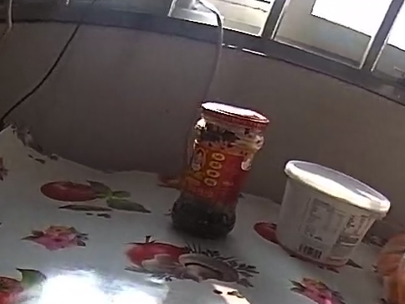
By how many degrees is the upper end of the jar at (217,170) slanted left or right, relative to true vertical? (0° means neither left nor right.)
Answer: 0°
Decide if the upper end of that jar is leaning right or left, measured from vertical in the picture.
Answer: Right
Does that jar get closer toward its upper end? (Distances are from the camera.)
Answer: Yes
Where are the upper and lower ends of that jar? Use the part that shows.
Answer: (237,106) and (198,236)
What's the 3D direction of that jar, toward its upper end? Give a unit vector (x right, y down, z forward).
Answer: x=0.24, y=-0.95, z=-0.21
